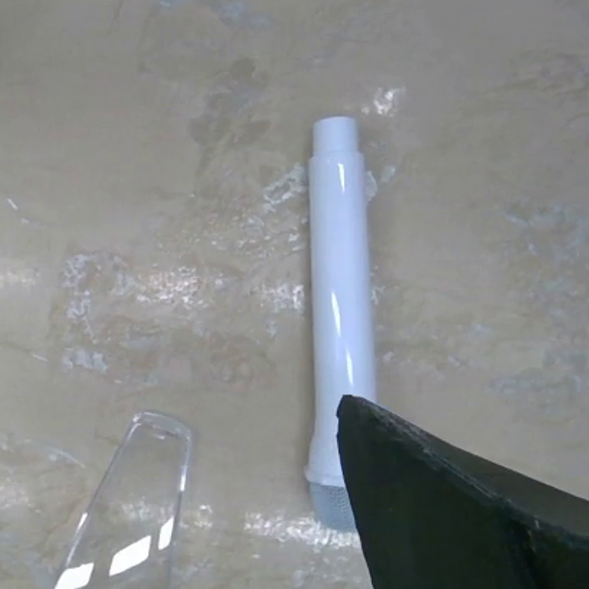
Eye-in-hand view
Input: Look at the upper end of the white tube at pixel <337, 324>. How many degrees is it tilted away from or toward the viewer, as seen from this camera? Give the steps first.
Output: Ends: upper <347, 116>; lower <326, 528>
Axis, lower to upper (right, down, forward): [0.04, -1.00, 0.08]
Result: 2° away
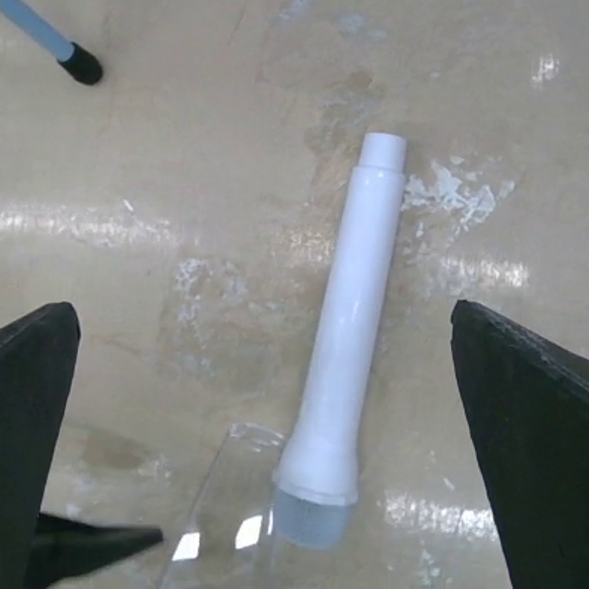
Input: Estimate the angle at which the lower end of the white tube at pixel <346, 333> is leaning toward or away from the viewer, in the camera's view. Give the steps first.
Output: Ends: lower <302, 545>; upper <387, 134>
Axis, upper to lower (right, down, forward): [-0.21, 0.98, -0.01]
Result: 2° away
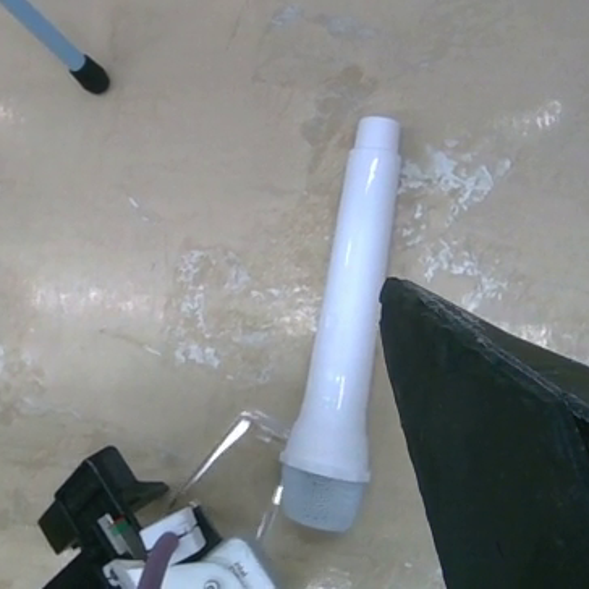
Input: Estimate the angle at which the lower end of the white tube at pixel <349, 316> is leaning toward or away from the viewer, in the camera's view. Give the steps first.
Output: Ends: lower <314, 527>; upper <381, 117>
Axis, upper to lower (right, down, forward): [-0.18, 0.97, -0.14]
Result: 8° toward
